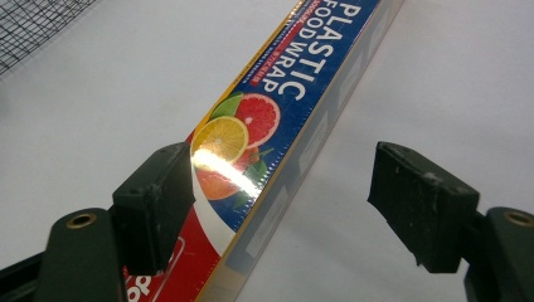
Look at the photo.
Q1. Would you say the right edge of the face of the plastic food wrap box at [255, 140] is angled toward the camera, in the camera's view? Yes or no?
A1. yes

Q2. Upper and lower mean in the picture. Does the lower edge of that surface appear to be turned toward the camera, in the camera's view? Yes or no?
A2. yes

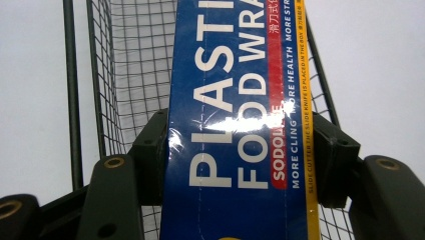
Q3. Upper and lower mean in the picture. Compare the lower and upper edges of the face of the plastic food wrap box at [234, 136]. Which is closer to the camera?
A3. lower

